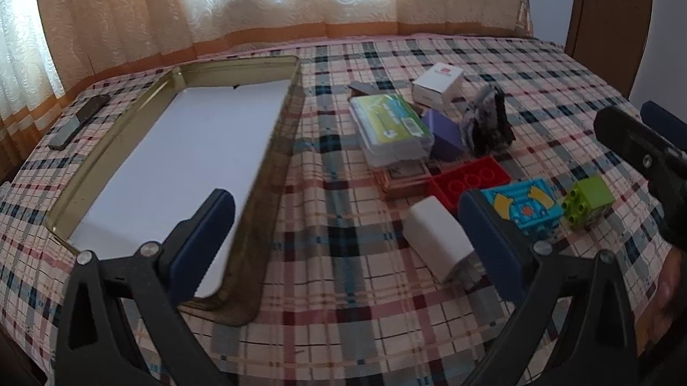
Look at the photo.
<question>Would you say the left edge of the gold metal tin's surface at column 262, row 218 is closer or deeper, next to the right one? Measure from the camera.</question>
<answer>Closer.</answer>
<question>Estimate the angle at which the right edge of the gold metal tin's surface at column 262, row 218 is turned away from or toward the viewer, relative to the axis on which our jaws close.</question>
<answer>86° away.</answer>
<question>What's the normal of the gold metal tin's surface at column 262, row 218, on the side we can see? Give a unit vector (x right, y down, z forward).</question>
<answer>x=1.00, y=-0.01, z=-0.06</answer>
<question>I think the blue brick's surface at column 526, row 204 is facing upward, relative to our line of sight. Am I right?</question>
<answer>Yes.</answer>
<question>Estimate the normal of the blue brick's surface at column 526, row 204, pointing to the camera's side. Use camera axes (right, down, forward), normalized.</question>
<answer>x=-0.04, y=-0.62, z=-0.78</answer>
